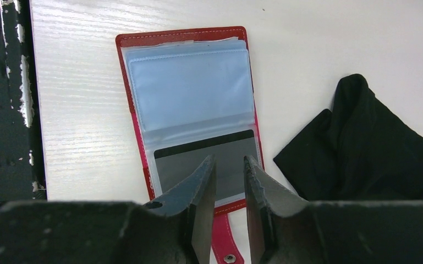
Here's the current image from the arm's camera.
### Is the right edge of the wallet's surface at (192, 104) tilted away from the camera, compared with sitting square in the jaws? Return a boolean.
True

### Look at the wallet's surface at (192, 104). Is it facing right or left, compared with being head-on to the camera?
Right

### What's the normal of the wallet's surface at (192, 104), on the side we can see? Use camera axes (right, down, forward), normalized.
(0.25, 0.09, -0.96)

